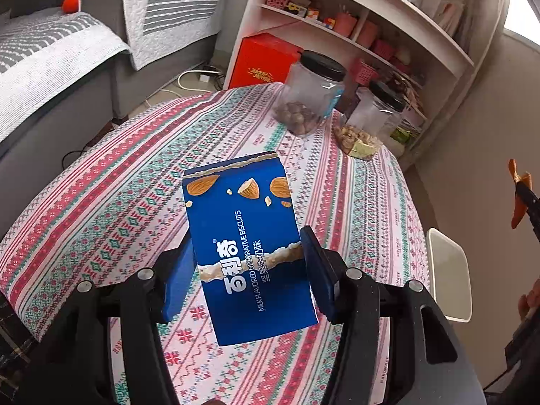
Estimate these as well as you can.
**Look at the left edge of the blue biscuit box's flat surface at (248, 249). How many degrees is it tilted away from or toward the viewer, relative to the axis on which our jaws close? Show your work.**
Normal (right, down, forward): x=0.13, y=-0.14, z=-0.98
Line between the fingertips: x=0.99, y=0.00, z=0.10
Result: toward the viewer by 2 degrees

